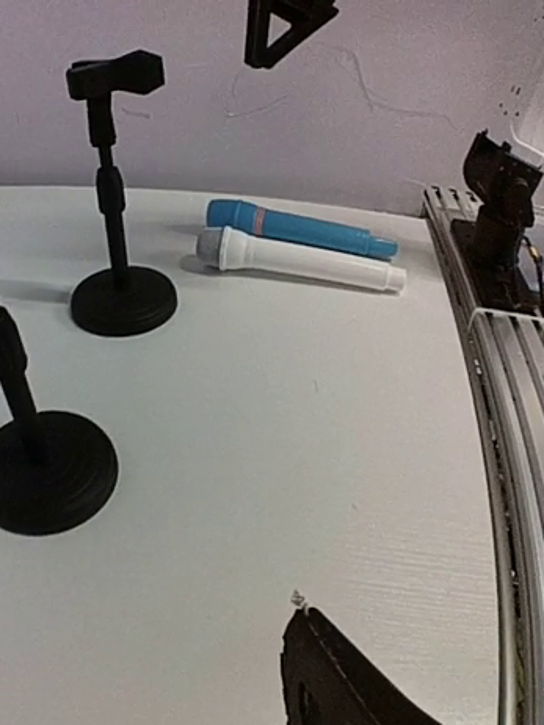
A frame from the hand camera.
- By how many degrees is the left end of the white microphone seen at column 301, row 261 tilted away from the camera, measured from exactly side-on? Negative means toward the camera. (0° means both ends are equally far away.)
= -4
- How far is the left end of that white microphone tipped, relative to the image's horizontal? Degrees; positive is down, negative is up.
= -9
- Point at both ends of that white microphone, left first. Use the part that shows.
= column 196, row 246 and column 406, row 280
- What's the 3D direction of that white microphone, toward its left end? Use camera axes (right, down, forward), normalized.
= [-0.99, -0.16, -0.05]
